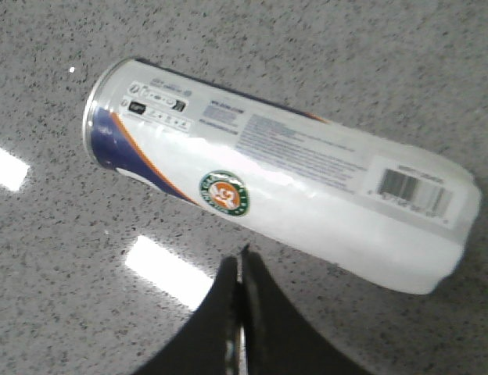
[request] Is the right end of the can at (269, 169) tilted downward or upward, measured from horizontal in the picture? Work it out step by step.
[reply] Ends: right (464, 248); left (89, 95)
Result: Downward.
